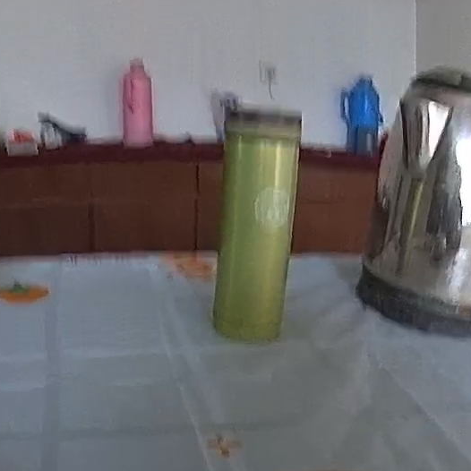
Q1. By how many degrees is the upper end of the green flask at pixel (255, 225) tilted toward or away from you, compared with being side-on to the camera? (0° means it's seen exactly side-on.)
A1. 12 degrees toward

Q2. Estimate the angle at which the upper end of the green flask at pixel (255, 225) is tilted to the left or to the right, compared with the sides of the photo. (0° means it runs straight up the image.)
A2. 6 degrees right

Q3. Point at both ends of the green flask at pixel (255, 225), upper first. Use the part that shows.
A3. (265, 108) and (241, 342)

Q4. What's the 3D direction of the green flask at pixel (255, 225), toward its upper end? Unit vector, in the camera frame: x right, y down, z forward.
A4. [0.11, -0.97, -0.22]

